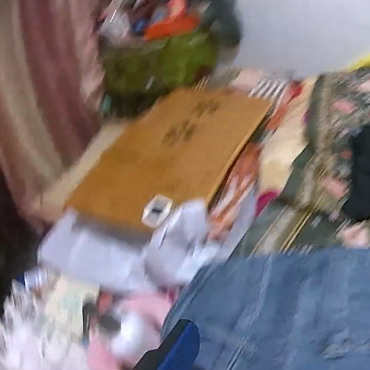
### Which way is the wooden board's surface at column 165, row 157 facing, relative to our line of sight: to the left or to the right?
left

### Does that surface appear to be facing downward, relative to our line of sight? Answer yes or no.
no

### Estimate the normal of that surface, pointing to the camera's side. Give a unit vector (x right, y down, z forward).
[-0.20, -0.74, -0.65]

